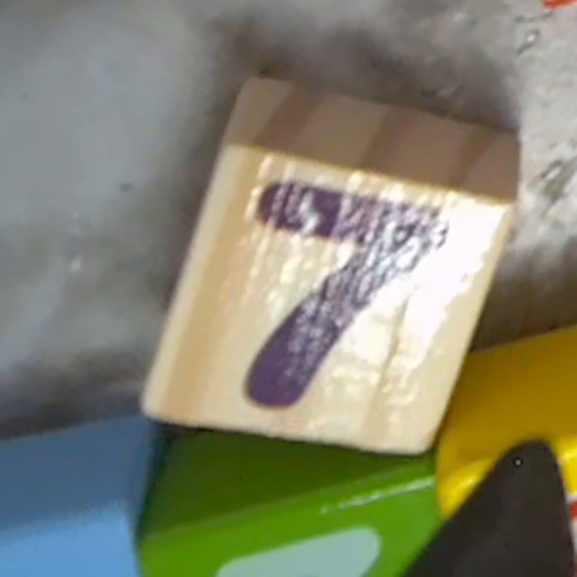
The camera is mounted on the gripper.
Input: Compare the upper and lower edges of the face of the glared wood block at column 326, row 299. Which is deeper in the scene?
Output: lower
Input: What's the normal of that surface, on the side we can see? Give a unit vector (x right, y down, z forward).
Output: [-0.10, 0.56, -0.82]
